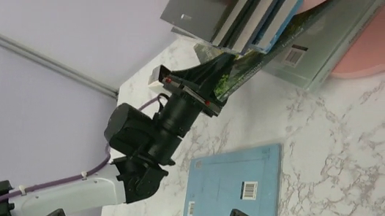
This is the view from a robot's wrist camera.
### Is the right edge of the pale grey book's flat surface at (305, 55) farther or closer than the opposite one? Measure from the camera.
closer

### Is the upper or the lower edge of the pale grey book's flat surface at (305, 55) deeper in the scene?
the upper edge

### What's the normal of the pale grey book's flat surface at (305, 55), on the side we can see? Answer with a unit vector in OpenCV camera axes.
x=-0.74, y=-0.35, z=-0.58

